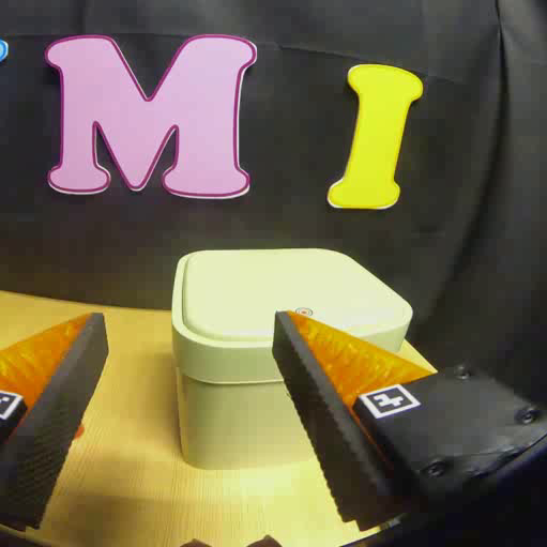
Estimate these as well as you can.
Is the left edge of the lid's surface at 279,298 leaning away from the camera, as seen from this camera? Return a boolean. false
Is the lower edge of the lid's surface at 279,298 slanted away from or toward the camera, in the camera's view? toward
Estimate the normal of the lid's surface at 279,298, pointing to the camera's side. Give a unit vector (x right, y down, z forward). x=0.09, y=-0.89, z=-0.44
